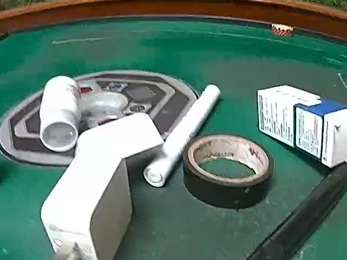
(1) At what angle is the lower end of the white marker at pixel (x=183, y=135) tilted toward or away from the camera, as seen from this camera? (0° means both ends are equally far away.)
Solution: toward the camera by 55 deg
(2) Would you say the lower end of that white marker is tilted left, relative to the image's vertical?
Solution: yes
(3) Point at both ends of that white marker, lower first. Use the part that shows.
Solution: (x=149, y=184) and (x=215, y=85)
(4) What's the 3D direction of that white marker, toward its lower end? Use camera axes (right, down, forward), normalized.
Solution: [-0.35, 0.49, -0.80]
